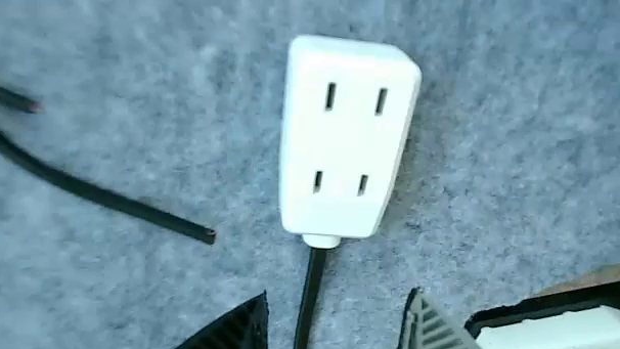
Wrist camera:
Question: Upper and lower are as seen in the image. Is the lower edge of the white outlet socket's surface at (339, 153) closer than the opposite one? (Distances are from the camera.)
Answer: No.

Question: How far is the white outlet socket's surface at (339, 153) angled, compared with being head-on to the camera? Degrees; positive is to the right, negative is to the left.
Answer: 5

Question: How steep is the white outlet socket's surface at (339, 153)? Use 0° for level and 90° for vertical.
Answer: 5 degrees.

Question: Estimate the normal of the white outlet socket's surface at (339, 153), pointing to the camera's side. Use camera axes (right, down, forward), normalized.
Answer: [0.03, 0.44, -0.90]

